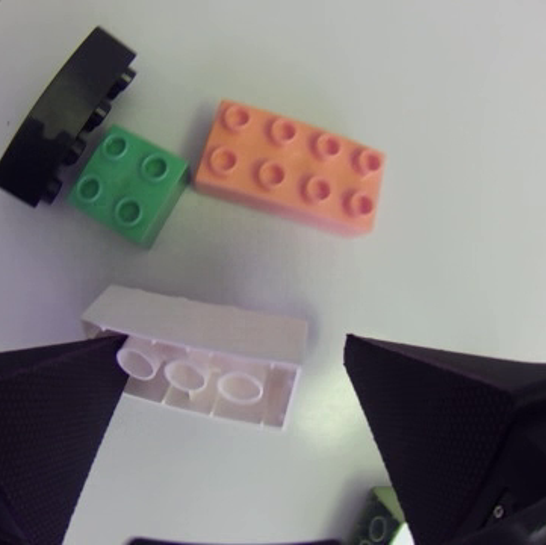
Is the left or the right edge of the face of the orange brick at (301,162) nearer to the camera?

left

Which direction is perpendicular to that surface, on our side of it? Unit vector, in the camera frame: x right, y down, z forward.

[0.18, 0.01, -0.98]

